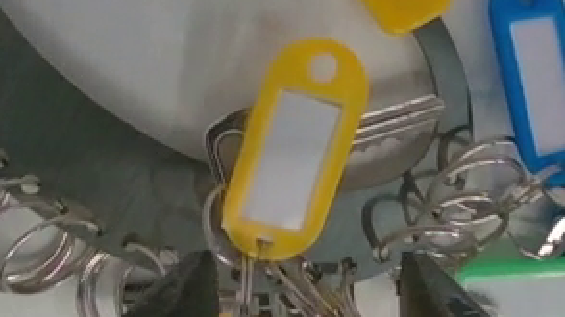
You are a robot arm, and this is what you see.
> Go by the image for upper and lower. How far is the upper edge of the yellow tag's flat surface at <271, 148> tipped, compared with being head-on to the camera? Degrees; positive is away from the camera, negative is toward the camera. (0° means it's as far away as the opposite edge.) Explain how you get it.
Normal (right, down, forward): [0.12, 0.28, -0.95]
Result: -16
